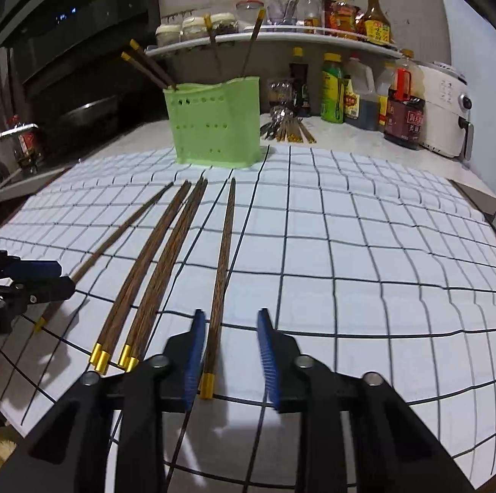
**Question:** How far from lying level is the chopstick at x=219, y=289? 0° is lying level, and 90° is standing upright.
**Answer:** 0 degrees

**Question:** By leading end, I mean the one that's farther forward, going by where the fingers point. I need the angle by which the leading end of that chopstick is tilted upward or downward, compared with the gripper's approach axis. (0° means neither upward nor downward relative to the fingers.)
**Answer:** 30 degrees upward

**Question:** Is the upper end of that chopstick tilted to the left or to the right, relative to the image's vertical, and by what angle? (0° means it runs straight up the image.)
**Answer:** 7 degrees to the right

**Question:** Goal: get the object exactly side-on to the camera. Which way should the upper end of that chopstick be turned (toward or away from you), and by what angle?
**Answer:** turn it 49 degrees toward me

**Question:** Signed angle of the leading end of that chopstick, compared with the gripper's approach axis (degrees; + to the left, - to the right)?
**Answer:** -5

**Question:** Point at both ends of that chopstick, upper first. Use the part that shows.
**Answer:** x=234, y=178 and x=206, y=399

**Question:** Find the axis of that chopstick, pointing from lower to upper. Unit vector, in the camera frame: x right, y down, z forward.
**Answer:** (0.02, -0.66, 0.75)

